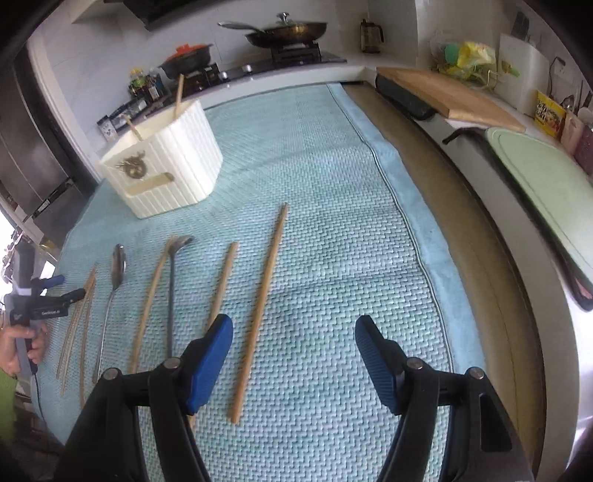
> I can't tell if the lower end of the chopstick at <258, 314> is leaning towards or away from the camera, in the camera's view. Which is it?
towards the camera
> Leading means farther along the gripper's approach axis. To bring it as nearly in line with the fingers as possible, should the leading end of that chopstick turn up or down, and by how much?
turn it down by 44 degrees
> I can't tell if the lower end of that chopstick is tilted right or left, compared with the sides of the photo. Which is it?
left
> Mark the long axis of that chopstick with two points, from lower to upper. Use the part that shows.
<234, 423> and <286, 203>
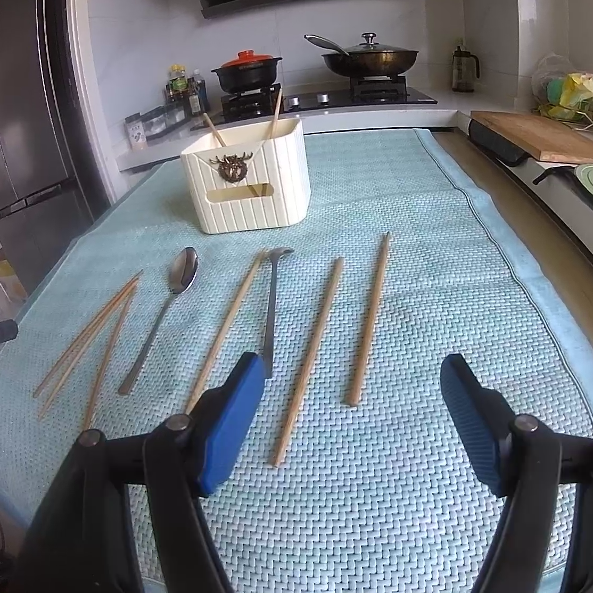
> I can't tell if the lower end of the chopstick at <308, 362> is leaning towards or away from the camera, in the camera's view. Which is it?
towards the camera
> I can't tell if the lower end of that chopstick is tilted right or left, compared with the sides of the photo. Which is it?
left
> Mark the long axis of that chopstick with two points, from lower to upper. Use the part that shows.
<276, 466> and <342, 257>
